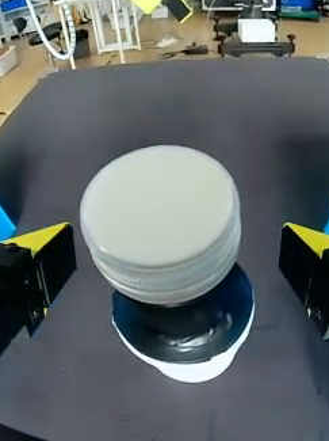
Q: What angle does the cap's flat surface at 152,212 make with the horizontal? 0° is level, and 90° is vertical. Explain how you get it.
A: Normal (right, down, forward): x=-0.12, y=-0.59, z=-0.80
Up: x=-0.13, y=-0.58, z=-0.80
Result: 1 deg
